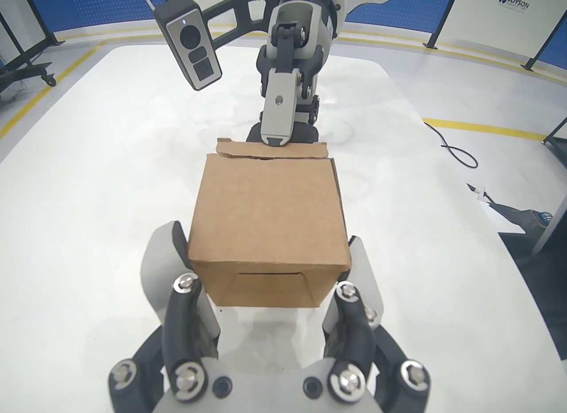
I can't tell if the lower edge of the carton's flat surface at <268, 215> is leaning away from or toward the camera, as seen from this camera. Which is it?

toward the camera

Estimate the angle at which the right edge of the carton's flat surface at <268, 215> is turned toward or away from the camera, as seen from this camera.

away from the camera by 2°

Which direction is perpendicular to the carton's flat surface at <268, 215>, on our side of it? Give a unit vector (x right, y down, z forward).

[0.09, -0.65, -0.75]

